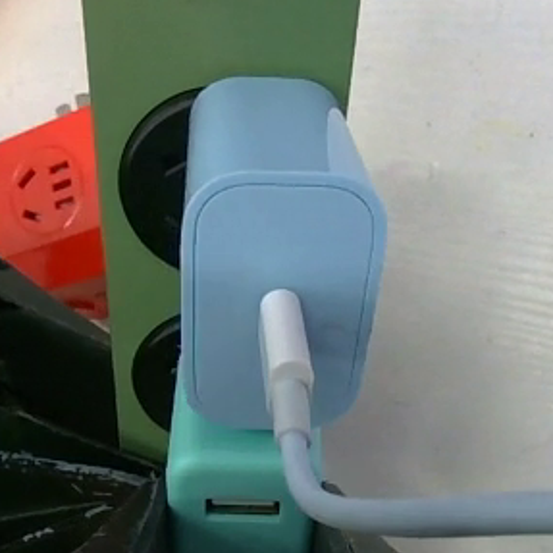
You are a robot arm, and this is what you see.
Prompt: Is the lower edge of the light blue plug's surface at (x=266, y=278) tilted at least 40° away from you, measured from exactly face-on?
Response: No

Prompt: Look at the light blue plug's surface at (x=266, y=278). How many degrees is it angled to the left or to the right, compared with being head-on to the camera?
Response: 0°

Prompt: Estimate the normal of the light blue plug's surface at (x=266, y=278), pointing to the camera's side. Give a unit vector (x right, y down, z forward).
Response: (0.00, 0.34, -0.94)

